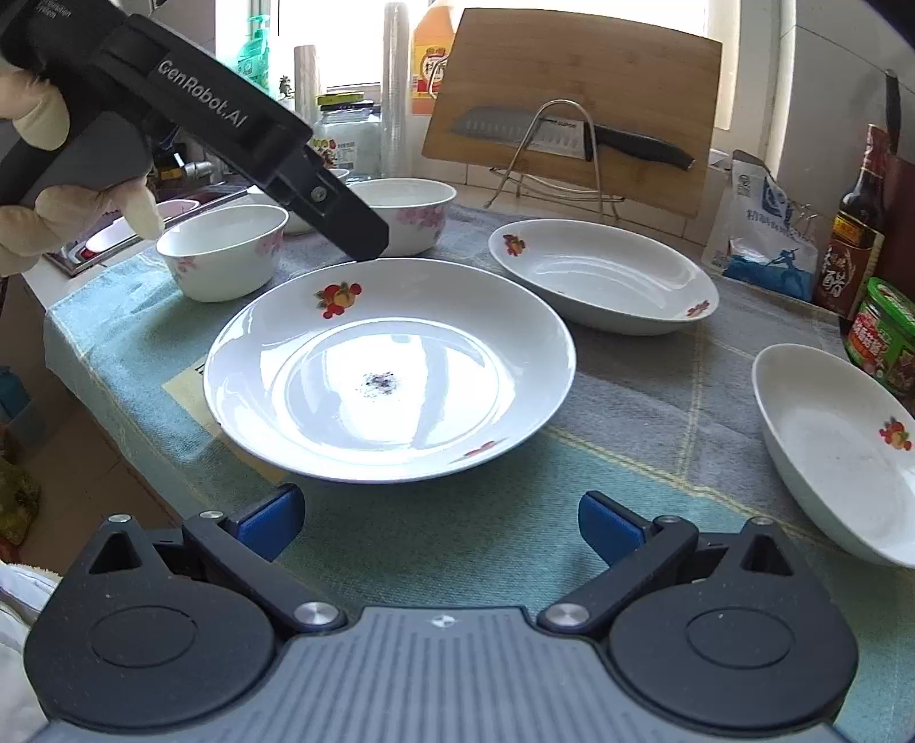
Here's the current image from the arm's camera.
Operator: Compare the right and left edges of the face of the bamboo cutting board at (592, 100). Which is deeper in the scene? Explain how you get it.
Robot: Normal (right, down, forward): (-0.42, 0.15, -0.89)
Result: left
